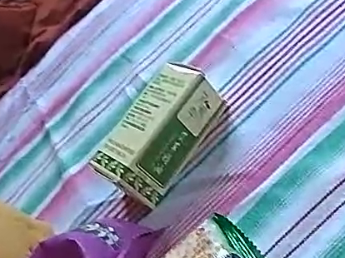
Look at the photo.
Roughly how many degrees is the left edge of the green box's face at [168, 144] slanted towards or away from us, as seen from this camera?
37° towards
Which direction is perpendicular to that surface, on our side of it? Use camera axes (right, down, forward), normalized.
[0.59, 0.24, -0.77]
